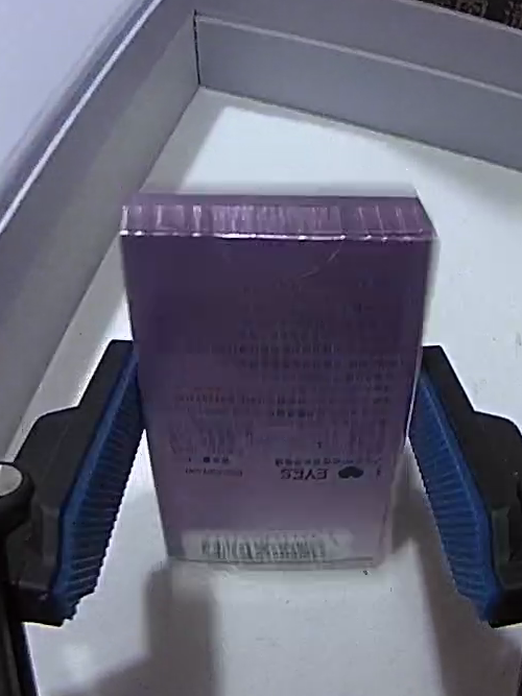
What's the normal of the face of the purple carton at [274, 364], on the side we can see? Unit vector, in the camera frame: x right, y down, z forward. [0.00, 0.51, -0.86]
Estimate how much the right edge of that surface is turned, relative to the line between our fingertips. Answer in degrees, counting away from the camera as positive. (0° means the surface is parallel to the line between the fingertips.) 0
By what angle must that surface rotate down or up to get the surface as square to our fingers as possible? Turn it 2 deg up.
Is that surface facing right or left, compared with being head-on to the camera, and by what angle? 1 deg right.
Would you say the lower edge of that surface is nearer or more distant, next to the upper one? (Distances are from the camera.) More distant.
